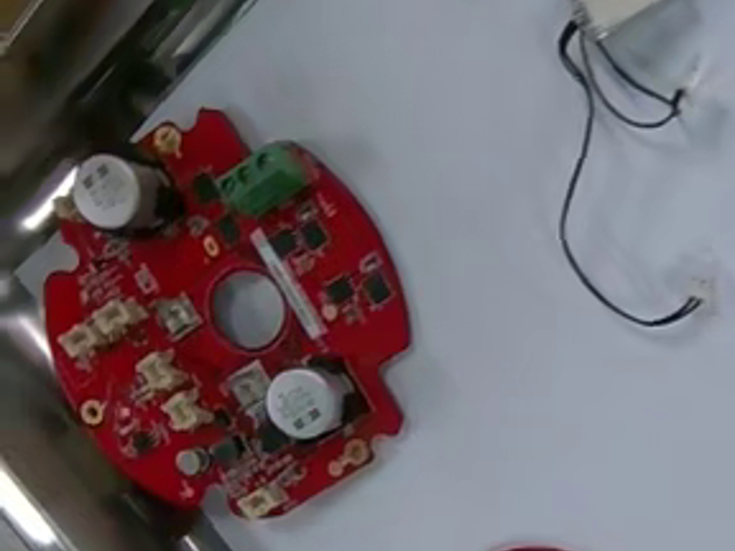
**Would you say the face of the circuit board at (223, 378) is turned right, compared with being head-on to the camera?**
No

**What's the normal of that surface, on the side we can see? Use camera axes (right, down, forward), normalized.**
(-0.33, -0.01, -0.94)

